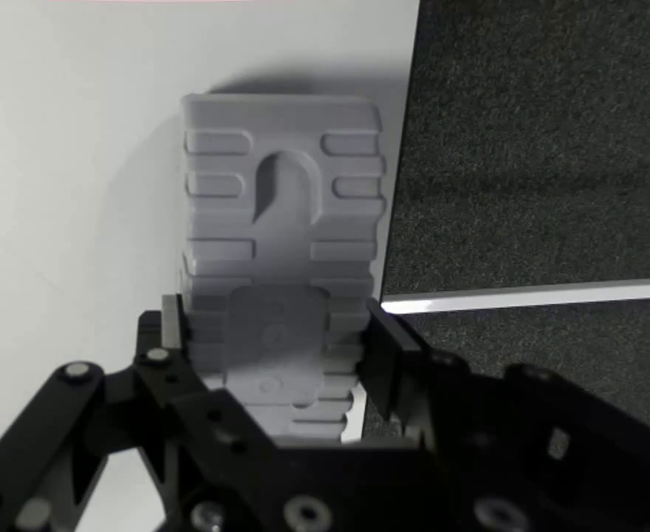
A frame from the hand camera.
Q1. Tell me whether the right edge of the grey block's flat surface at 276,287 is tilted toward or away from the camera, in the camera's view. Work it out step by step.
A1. Normal (right, down, forward): [0.32, 0.27, -0.91]
Result: Away from the camera.

